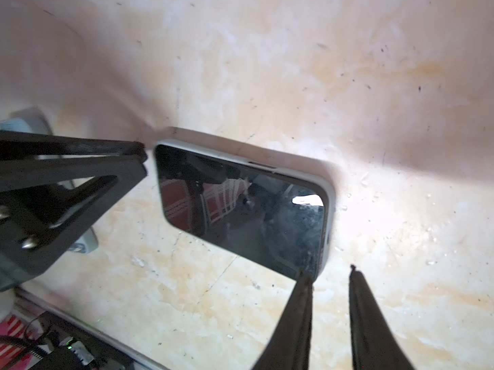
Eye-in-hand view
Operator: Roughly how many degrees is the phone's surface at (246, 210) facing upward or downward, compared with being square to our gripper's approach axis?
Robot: 8 degrees up
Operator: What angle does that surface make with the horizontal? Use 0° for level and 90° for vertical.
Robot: 1 degree
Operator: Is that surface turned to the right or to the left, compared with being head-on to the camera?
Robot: Left
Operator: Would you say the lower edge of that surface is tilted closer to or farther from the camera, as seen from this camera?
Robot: Farther
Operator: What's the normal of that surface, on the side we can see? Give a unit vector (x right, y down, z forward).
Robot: x=-0.60, y=0.38, z=-0.71
